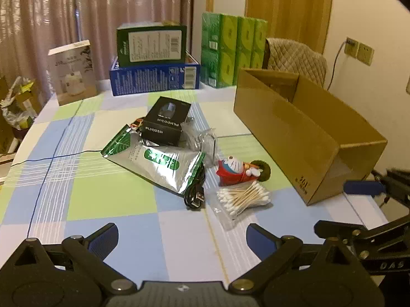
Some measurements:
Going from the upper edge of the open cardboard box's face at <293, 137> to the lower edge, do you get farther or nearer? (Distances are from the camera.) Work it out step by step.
Normal (right, down, forward): (-0.95, 0.16, -0.28)
Result: farther
